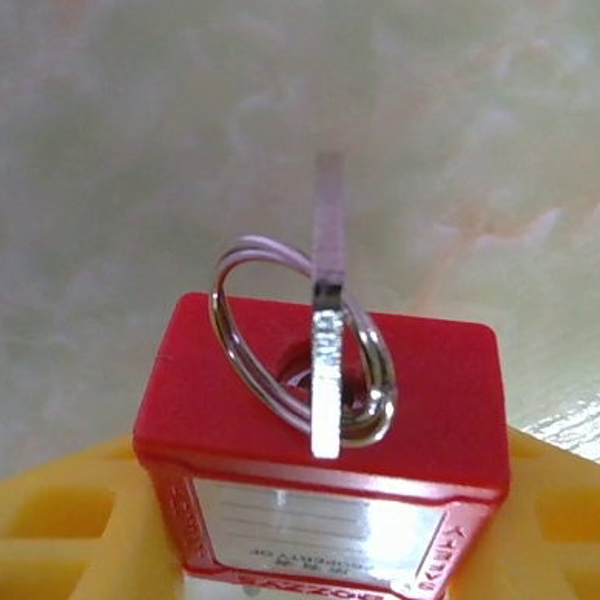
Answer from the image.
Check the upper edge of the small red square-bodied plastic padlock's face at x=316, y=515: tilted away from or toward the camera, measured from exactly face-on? Toward
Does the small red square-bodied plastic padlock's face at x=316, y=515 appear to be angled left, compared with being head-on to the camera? Yes
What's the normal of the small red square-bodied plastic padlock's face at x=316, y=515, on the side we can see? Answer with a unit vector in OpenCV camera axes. [-0.15, 0.74, -0.66]
